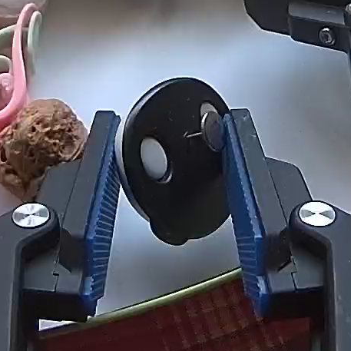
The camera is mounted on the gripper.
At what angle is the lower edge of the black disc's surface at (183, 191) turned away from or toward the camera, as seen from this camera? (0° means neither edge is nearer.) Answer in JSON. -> {"direction": "away", "degrees": 7}
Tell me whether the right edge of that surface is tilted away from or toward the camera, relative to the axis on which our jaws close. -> away
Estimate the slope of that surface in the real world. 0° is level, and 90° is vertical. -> 30 deg
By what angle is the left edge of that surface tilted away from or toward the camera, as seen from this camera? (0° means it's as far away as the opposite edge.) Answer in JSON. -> {"direction": "toward", "degrees": 29}
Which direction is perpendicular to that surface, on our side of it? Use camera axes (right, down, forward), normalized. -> (0.47, 0.08, -0.88)
